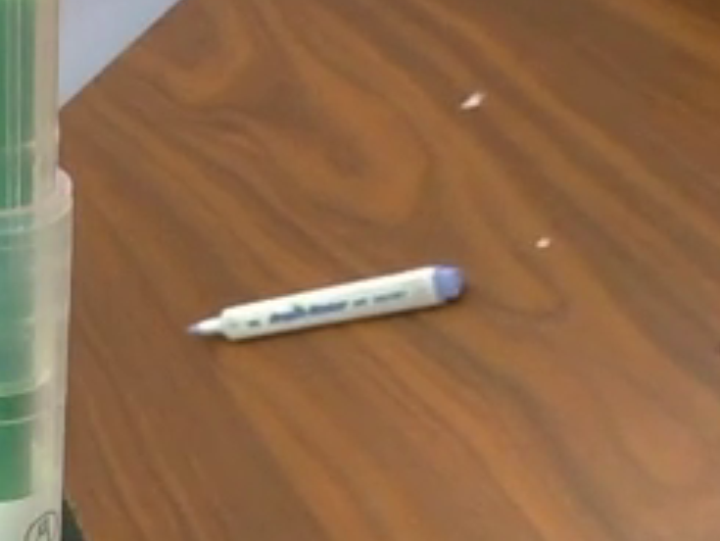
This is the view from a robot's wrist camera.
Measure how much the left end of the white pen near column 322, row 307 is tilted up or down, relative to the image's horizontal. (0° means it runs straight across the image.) Down by 11 deg
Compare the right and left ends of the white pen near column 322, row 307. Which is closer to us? The right end
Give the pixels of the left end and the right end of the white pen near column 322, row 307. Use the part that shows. column 189, row 332 and column 463, row 280
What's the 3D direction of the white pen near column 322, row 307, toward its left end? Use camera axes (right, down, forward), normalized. (-0.89, 0.15, 0.43)
